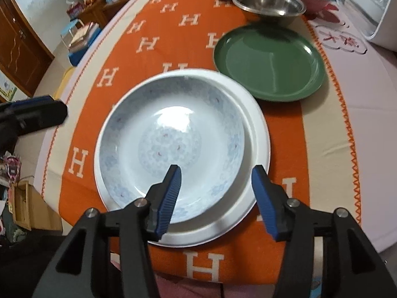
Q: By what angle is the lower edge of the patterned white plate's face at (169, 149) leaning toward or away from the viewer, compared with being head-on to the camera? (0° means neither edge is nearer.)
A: Toward by 19°.
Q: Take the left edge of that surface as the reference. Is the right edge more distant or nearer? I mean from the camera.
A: Nearer.
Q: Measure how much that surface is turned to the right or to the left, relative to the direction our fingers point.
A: Left by 9°.
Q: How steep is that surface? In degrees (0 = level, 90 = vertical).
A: 1°.
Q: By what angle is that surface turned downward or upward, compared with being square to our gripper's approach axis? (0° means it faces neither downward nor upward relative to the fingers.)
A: Up by 41°.
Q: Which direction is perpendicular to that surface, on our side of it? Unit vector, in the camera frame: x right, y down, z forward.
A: [-0.21, -0.30, -0.93]
